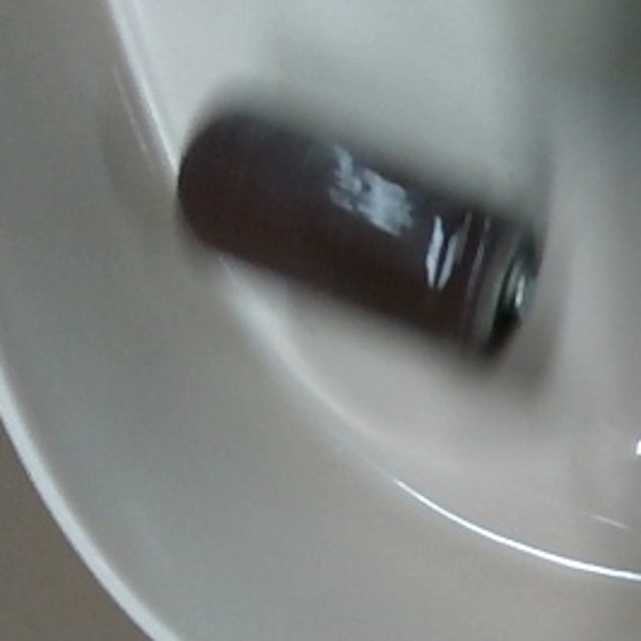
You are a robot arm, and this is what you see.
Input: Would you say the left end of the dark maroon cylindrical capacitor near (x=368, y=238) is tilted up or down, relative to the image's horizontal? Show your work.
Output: Ends: left (x=183, y=158); right (x=526, y=305)
Result: Up
